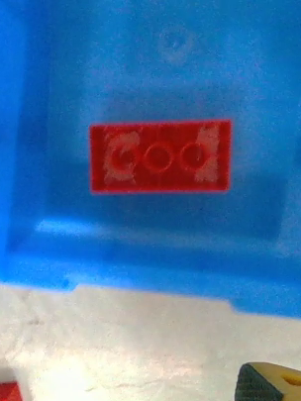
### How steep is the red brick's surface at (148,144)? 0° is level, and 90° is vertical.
3°

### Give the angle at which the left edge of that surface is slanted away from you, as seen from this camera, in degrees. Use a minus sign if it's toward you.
2

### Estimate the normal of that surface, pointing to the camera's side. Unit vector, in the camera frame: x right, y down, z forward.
x=-0.03, y=0.19, z=-0.98

